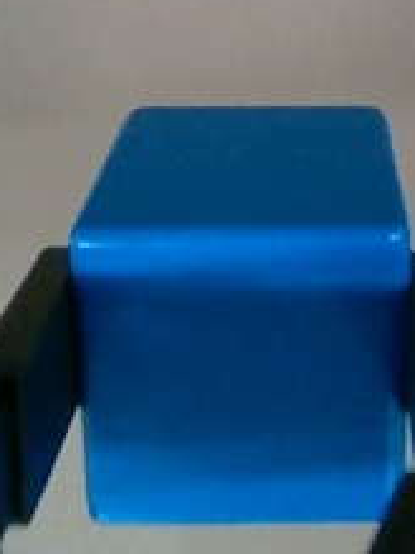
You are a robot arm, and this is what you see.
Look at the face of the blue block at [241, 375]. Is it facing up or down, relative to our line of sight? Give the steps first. Normal (right, down, forward): x=-0.07, y=0.46, z=-0.88
Result: down
